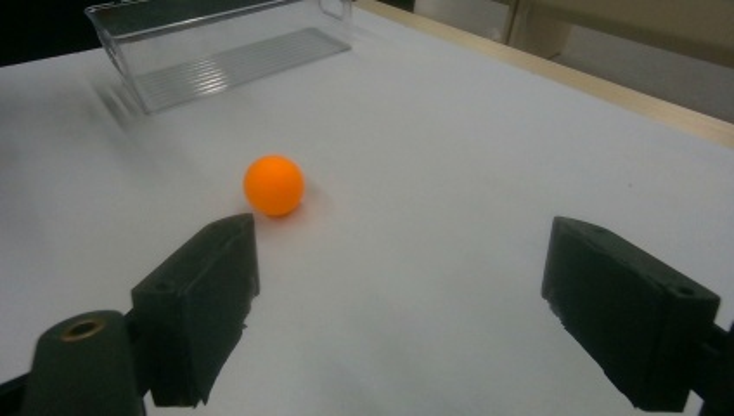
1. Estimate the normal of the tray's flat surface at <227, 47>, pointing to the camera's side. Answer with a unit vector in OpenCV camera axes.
(0.63, 0.58, -0.52)
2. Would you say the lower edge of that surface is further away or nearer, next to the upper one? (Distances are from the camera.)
Further away
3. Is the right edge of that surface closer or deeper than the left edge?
Deeper
